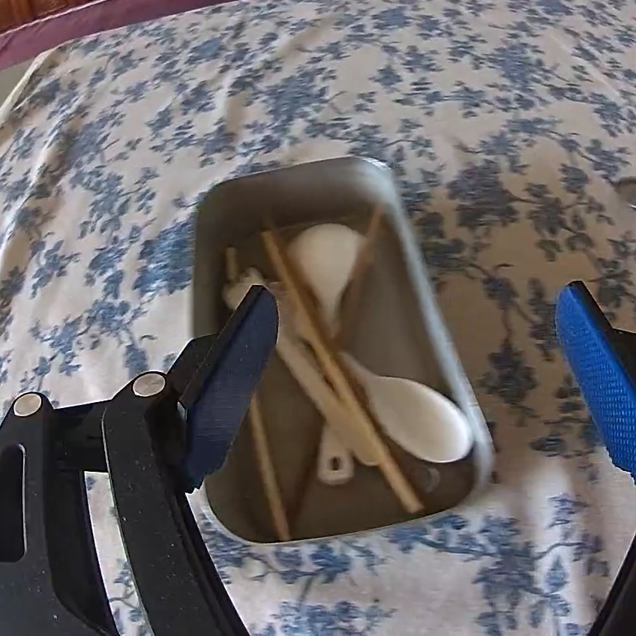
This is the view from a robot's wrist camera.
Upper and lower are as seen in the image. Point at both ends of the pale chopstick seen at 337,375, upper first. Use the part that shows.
267,229 and 419,512
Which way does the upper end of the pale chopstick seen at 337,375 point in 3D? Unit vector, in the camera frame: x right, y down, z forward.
x=-0.38, y=-0.78, z=0.50
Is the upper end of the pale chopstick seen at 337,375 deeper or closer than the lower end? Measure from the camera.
deeper
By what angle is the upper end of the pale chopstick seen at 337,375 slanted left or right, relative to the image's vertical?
28° left
